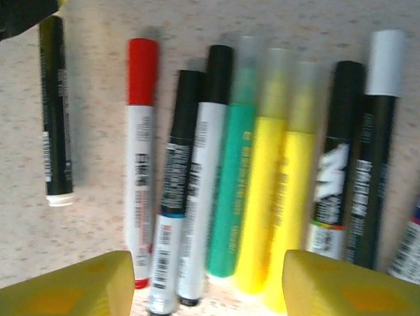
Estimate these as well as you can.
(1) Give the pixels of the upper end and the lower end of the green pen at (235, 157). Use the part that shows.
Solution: (252, 36) and (218, 281)
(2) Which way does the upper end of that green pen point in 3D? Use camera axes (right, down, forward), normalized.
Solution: (0.13, -0.99, -0.08)
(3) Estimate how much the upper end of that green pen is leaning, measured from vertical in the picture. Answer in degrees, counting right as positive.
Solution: 8
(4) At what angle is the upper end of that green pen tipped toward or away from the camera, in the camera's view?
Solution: Toward by 5 degrees.
